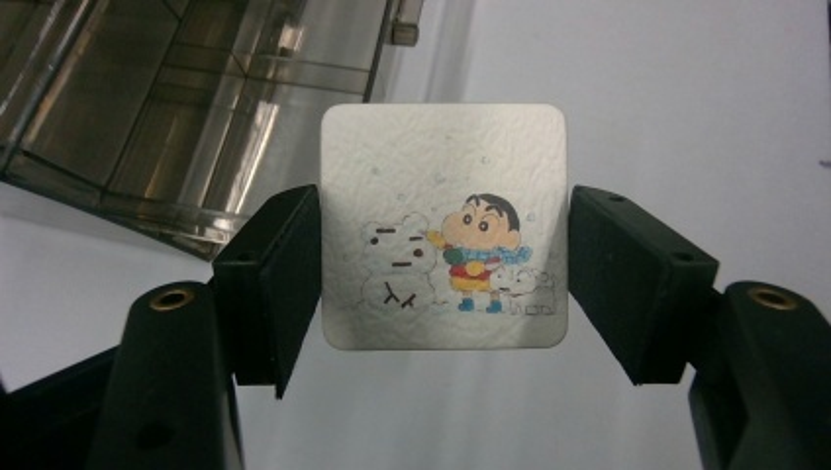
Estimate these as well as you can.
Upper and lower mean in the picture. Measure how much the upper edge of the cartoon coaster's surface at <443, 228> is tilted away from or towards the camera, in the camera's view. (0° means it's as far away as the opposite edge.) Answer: Away by 2 degrees
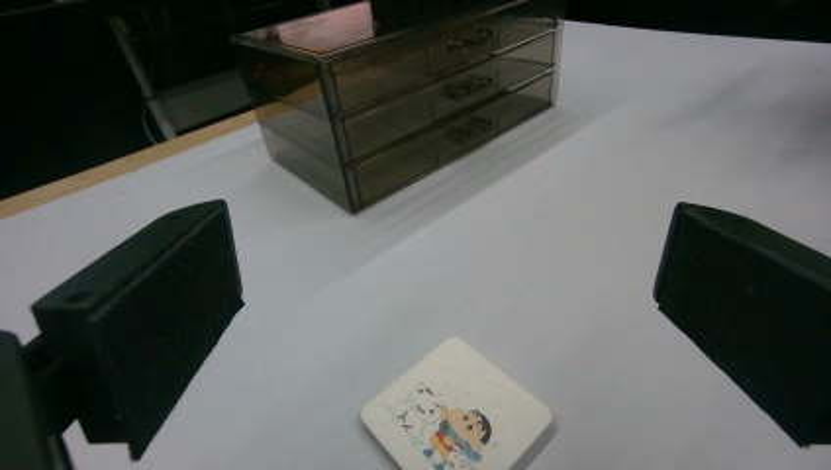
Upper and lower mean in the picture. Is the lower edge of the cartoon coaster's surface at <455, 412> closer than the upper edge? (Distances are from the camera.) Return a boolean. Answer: True
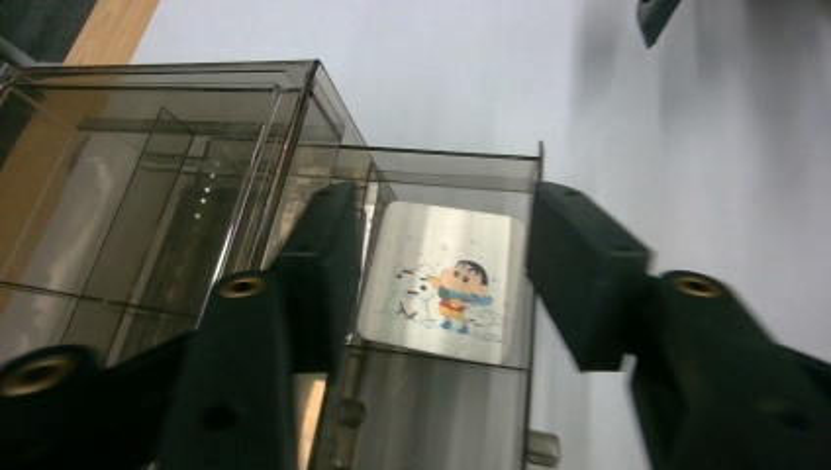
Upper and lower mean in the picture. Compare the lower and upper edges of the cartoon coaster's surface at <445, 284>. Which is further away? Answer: Upper
